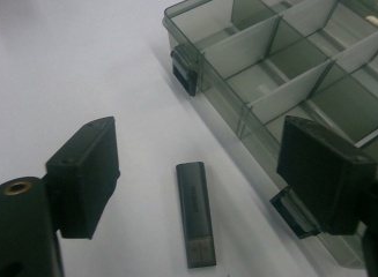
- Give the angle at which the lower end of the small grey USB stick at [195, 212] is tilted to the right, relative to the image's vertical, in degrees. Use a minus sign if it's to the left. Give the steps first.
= Ends: lower [202, 266]; upper [189, 163]
Result: 7
